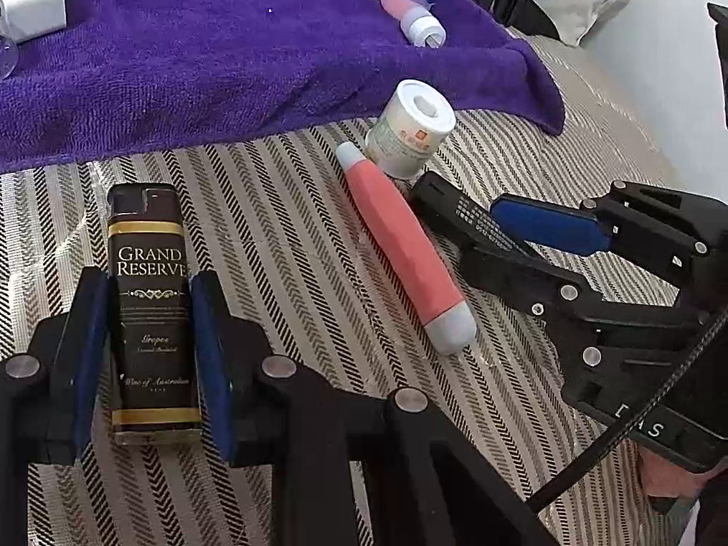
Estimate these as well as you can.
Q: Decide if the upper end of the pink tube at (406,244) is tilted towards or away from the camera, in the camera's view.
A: away from the camera
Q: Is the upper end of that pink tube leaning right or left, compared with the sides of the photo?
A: left
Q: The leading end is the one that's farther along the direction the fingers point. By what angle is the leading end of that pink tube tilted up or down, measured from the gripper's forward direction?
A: 35 degrees up
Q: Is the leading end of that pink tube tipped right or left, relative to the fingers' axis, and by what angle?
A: 21 degrees left
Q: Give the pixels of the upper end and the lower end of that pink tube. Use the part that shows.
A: (339,145) and (463,347)
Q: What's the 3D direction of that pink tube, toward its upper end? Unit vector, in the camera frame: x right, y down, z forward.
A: [-0.50, -0.84, 0.21]
